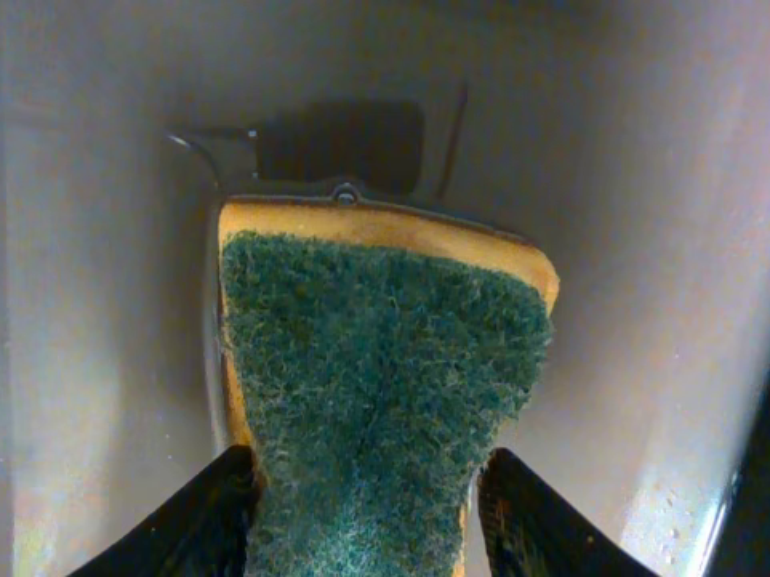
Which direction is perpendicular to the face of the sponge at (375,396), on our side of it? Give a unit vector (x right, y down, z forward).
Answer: x=0.06, y=0.12, z=-0.99
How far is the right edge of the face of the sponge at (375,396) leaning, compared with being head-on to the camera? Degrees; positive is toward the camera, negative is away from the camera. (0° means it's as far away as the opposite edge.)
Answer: -3
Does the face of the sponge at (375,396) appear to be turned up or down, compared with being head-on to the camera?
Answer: down
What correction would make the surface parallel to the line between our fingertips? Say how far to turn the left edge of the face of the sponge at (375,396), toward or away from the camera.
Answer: turn it away from the camera by 2 degrees
